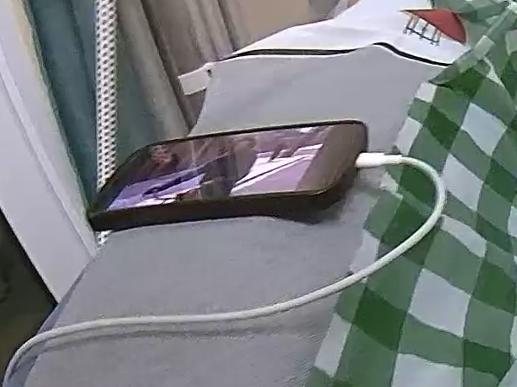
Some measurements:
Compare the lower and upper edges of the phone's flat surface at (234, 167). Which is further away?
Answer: upper
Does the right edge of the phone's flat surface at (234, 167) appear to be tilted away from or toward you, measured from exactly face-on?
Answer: toward
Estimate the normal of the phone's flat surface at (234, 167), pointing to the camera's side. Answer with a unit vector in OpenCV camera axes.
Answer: x=-0.26, y=-0.82, z=-0.50
